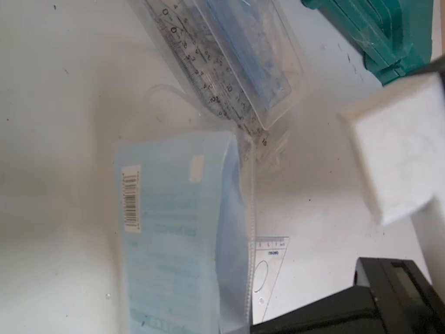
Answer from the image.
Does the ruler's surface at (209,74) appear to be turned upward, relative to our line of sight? yes
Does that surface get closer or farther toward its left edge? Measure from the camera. closer
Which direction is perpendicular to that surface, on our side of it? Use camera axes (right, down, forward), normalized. (0.57, -0.23, -0.79)
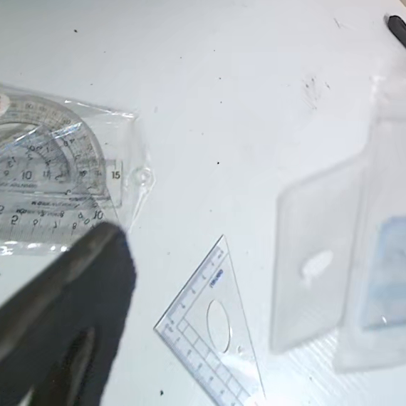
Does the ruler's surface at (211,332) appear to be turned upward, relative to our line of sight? yes
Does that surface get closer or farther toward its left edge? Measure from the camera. closer
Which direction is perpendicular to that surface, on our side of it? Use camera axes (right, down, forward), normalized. (0.47, -0.31, -0.82)
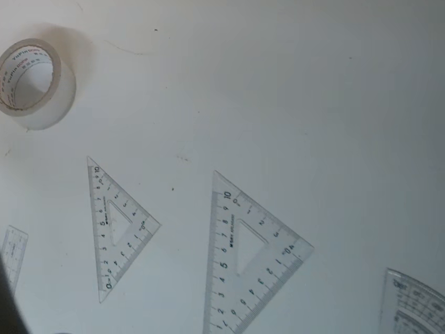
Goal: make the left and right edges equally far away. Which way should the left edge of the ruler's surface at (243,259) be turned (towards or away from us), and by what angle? turn it towards us by 4 degrees
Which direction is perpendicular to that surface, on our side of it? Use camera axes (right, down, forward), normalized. (-0.08, -0.24, -0.97)
